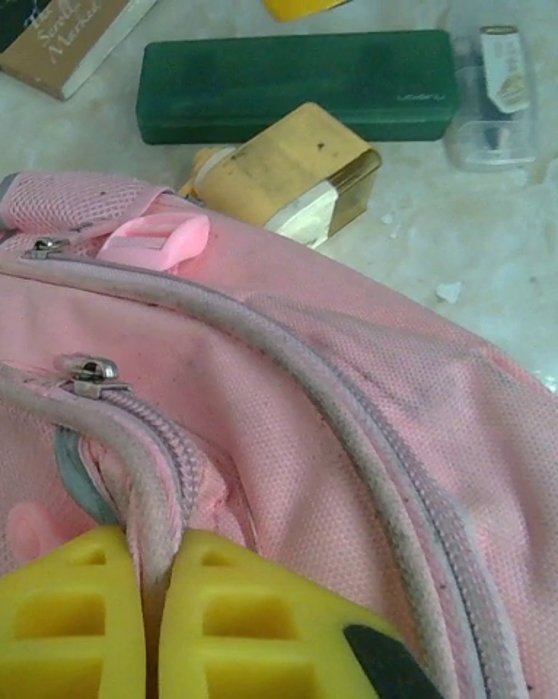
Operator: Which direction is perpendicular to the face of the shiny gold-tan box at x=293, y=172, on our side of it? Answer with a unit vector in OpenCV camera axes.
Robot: [0.04, -0.39, -0.92]
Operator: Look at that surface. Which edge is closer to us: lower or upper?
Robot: lower
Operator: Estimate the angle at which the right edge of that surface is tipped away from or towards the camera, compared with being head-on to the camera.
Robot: away by 3 degrees
